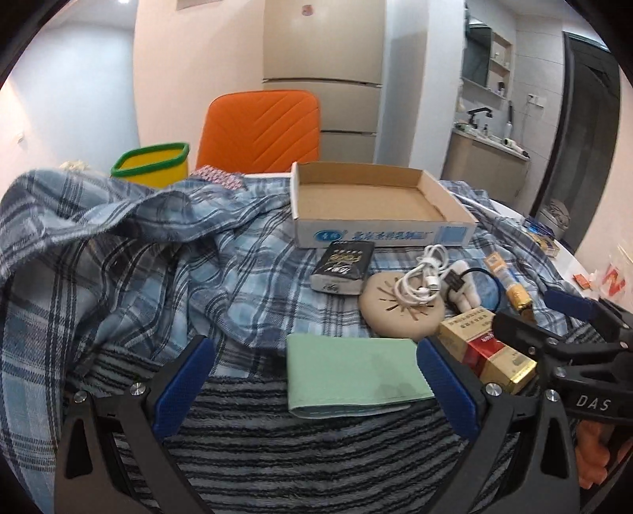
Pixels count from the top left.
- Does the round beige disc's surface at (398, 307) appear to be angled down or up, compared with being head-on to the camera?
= Up.
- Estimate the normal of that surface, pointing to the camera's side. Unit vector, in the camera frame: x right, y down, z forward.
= (0.05, -0.79, -0.61)
